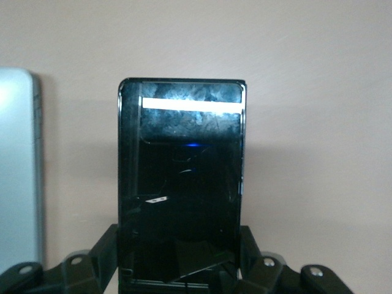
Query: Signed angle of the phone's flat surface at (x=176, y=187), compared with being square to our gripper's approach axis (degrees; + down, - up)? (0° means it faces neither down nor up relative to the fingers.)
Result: 0
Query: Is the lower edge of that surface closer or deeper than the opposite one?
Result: deeper
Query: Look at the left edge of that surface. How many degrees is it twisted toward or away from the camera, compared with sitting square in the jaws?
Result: 0°
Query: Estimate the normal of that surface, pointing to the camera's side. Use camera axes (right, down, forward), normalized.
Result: (0.01, 0.12, -0.99)
